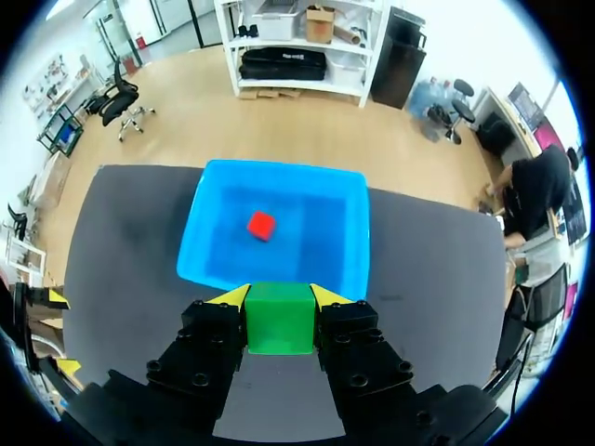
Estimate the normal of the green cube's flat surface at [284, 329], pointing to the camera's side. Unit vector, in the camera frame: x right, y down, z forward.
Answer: x=0.08, y=-0.24, z=-0.97
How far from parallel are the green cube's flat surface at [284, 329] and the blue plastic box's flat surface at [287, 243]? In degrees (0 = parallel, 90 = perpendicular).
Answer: 4°
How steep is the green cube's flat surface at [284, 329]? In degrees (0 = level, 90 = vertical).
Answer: 6°
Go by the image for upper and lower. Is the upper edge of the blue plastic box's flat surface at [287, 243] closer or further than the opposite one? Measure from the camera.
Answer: Further
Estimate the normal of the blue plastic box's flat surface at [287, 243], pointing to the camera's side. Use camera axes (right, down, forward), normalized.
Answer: x=0.04, y=-0.31, z=-0.95
